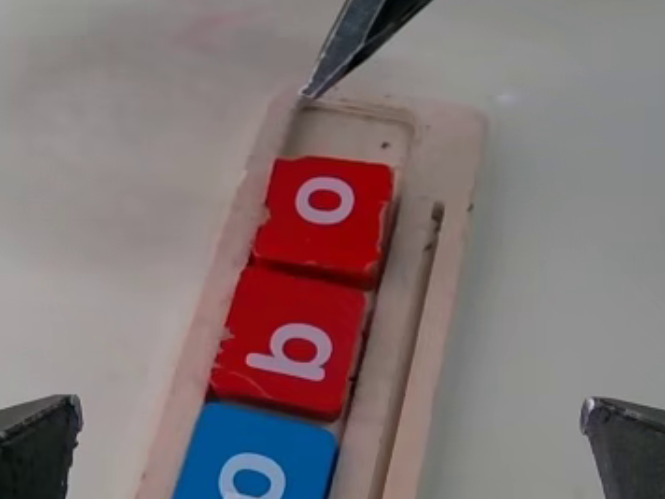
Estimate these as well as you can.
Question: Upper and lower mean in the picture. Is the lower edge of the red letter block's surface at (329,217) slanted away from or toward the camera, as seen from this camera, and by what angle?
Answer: 32 degrees toward

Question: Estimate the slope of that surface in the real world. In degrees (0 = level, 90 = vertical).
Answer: 1 degree

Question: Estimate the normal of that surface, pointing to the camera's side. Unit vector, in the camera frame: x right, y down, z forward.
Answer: x=-0.01, y=-0.49, z=-0.87

